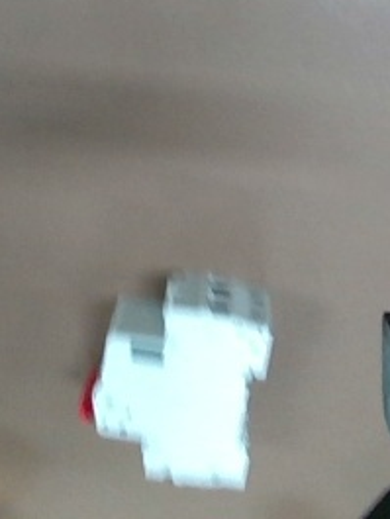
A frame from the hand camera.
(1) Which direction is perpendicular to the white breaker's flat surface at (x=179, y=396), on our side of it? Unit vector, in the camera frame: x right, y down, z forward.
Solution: (-0.05, 0.41, -0.91)
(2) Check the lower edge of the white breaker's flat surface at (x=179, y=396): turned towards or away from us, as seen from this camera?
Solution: away
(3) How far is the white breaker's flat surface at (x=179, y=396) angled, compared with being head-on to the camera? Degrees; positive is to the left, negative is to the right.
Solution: 5
